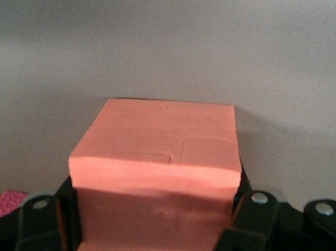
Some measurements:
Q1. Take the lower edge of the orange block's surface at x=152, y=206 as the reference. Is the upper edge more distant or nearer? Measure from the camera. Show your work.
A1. Normal (right, down, forward): [-0.10, 0.48, -0.87]
Result: nearer

